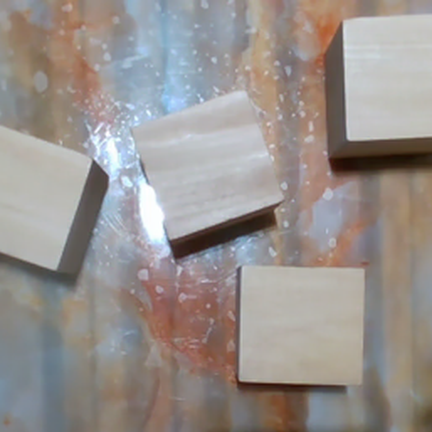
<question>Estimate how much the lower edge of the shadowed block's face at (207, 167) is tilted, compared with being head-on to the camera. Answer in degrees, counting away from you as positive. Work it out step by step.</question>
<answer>Normal (right, down, forward): [0.02, -0.07, -1.00]
Result: -8</answer>
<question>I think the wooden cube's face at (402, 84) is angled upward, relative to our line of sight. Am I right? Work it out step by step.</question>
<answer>Normal (right, down, forward): [0.01, -0.09, -1.00]
Result: yes</answer>
